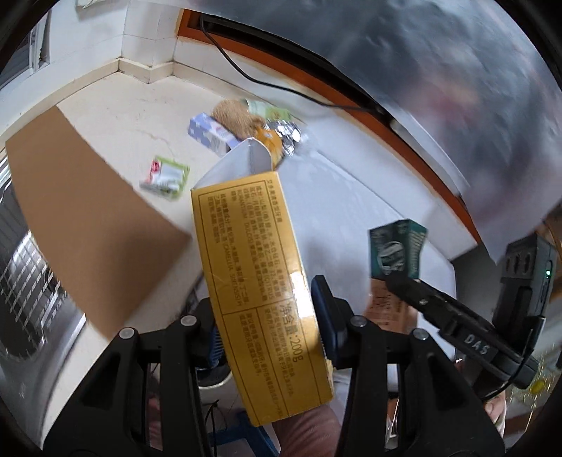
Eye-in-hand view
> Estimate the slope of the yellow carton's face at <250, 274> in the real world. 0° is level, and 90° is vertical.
26 degrees
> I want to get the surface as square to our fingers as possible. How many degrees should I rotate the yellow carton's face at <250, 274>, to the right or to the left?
Turn it left by 7 degrees
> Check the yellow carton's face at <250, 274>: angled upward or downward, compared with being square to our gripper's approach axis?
Up
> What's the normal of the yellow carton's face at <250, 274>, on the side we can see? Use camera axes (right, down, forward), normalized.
[0.14, -0.20, -0.97]
